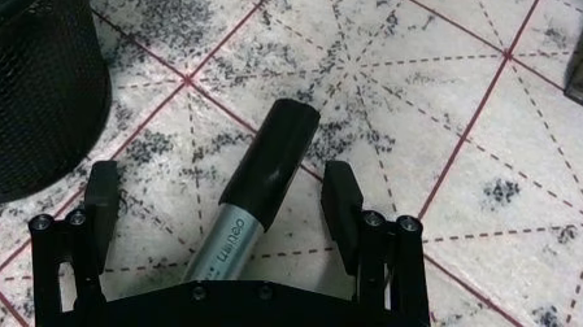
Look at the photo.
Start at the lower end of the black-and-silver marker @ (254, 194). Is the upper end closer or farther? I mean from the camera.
farther
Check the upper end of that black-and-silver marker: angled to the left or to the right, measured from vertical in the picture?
to the right
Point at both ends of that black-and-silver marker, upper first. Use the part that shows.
(303, 103) and (201, 293)
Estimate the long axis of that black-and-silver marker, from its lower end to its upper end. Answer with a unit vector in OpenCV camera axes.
x=0.44, y=-0.81, z=0.38
